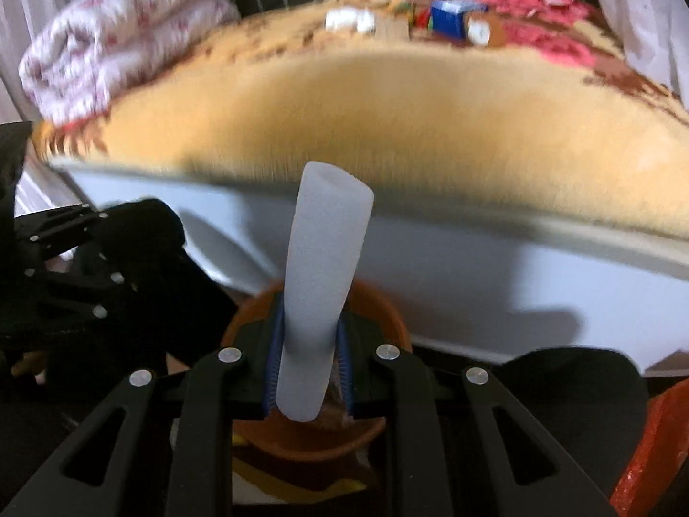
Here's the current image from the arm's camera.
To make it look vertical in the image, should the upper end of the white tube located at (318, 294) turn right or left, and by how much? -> turn it left by 9 deg
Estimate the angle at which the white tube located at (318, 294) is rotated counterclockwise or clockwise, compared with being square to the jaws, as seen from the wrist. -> clockwise by 7 deg
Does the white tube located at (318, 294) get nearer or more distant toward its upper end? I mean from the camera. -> nearer
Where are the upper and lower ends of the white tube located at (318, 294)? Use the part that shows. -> (338, 164) and (295, 421)
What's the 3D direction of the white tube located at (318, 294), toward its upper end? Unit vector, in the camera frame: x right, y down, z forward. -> (0.17, -0.91, -0.37)
